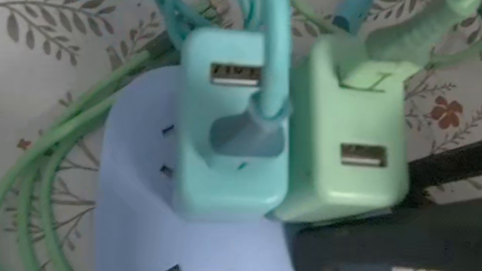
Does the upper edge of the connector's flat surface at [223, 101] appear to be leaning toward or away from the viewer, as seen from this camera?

away from the viewer

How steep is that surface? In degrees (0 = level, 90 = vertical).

6 degrees

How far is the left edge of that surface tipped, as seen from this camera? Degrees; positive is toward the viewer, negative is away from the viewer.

7

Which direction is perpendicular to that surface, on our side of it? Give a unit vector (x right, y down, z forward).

(0.15, -0.21, -0.97)

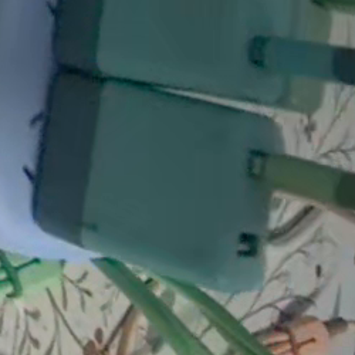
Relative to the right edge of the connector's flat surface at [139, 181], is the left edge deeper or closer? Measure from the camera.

deeper

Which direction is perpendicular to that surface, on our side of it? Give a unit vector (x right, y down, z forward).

(-0.36, -0.04, -0.93)

